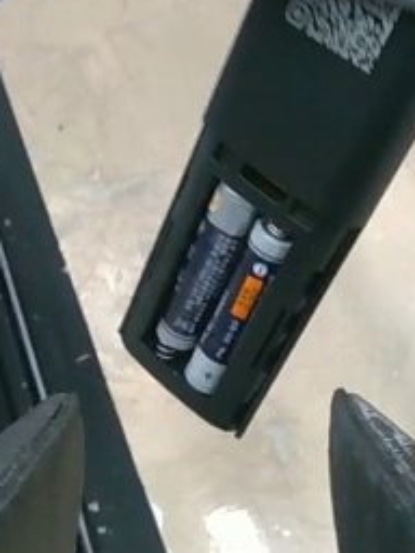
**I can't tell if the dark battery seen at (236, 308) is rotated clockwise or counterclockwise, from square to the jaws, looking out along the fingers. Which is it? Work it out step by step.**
Ends: upper (278, 227); lower (194, 389)
Axis, lower to upper (right, down, forward): [0.37, -0.77, -0.53]
Fingers: [0.00, -0.74, 0.67]
Result: CW

